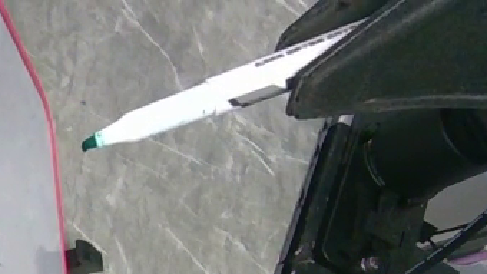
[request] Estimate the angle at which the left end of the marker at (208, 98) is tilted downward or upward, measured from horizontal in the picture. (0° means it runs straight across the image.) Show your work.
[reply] Ends: left (82, 149); right (367, 33)
Result: 22° down.
